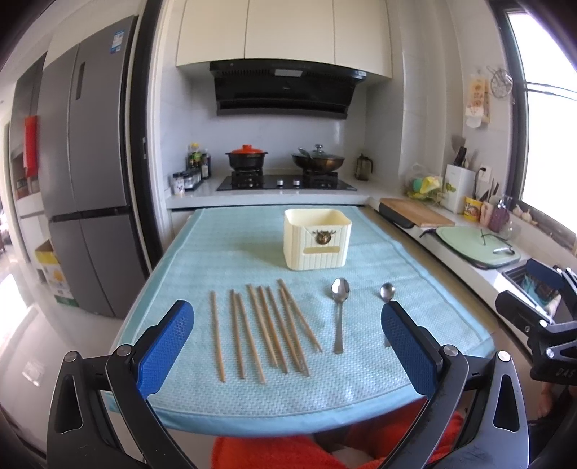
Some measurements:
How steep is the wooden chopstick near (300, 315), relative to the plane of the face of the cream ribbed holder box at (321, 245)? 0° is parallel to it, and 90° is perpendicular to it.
79°
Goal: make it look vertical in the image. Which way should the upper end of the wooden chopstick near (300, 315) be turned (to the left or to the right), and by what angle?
turn it right by 29°
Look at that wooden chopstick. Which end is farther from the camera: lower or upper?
upper
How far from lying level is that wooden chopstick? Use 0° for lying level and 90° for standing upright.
1°
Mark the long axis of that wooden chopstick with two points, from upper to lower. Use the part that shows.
(280, 278) and (321, 352)
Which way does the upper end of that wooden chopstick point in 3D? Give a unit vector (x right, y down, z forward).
x=-0.32, y=-0.38, z=0.87
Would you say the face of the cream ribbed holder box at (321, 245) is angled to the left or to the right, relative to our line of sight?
right
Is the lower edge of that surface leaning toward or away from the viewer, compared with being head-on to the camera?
away
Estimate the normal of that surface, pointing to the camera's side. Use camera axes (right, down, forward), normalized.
x=0.14, y=0.43, z=-0.89
